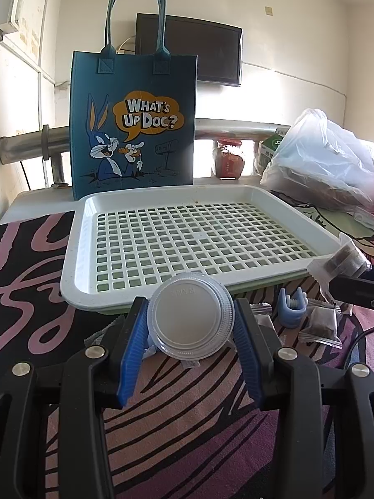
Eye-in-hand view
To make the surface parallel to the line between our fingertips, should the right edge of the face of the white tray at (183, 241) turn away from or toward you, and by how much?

turn it toward me by 2 degrees

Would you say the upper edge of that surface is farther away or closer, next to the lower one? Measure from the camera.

farther away

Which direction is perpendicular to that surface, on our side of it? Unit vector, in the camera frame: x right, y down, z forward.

x=0.04, y=-0.85, z=-0.53

